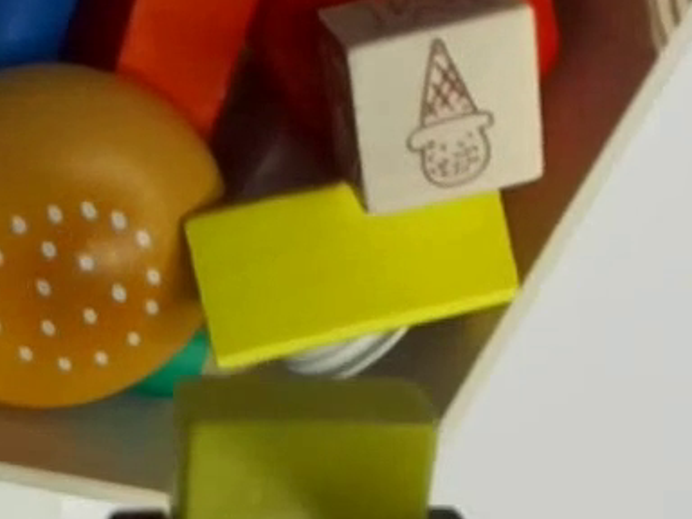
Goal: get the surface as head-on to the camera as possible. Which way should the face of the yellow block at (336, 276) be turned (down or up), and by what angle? Turn it 3° up
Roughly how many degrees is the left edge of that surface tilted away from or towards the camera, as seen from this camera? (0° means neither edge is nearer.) 15° towards
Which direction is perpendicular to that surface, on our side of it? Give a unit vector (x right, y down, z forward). [0.27, 0.03, -0.96]
